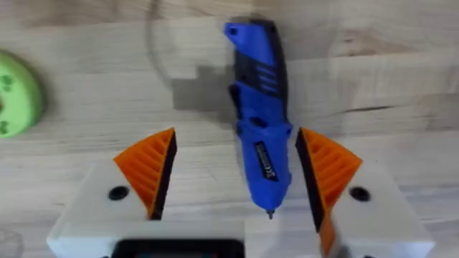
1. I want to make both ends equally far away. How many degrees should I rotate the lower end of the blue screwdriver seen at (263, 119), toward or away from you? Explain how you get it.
Ends: lower (268, 219); upper (258, 19)
Axis, upper to lower (right, down, forward): [0.10, 0.92, 0.38]
Result: turn it 24 degrees toward me
